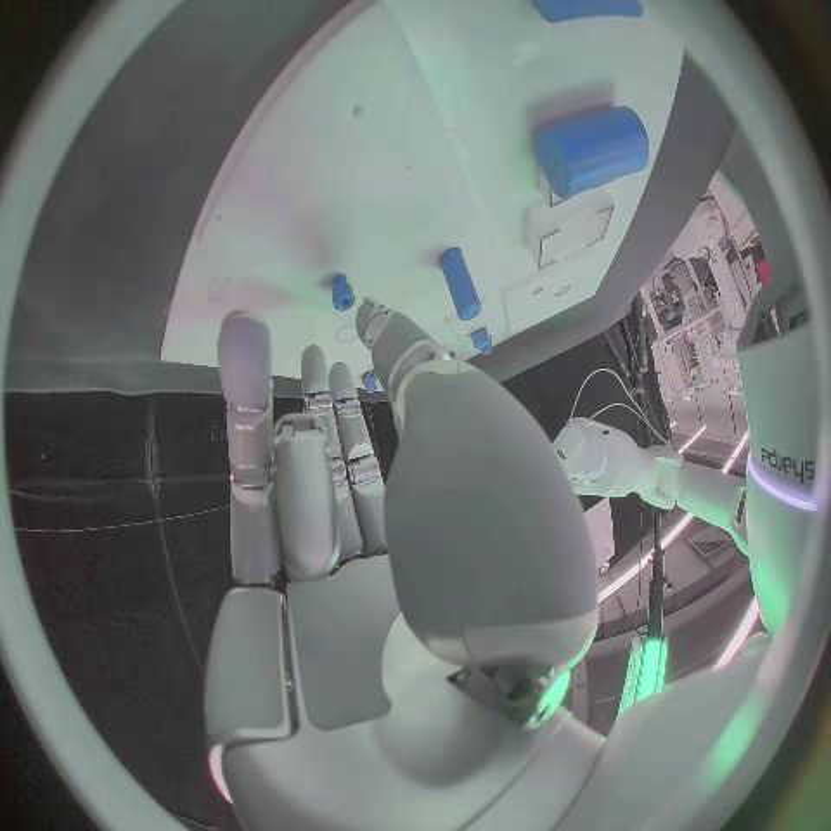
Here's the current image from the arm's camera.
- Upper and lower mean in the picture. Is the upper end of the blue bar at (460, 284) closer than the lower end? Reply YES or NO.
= NO
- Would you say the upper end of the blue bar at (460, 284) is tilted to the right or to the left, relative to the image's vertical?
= left
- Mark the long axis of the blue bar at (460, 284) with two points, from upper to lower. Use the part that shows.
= (446, 250) and (473, 318)
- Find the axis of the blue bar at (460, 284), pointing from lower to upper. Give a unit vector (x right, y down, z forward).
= x=-0.28, y=-0.94, z=0.21
